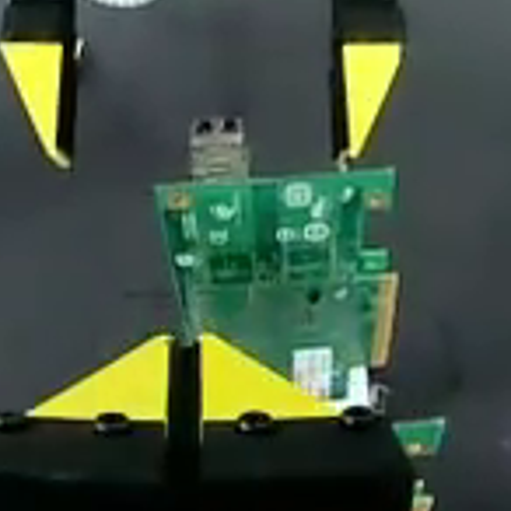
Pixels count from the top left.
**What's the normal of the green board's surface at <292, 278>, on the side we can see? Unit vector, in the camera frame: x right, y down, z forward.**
[0.05, 0.76, -0.65]

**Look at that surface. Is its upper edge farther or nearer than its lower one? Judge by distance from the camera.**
nearer

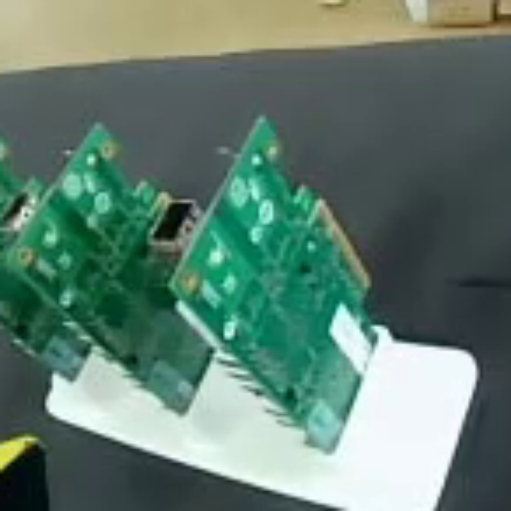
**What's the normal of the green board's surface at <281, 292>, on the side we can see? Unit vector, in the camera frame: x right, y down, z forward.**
[0.81, 0.08, -0.57]

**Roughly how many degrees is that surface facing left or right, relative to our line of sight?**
57° right

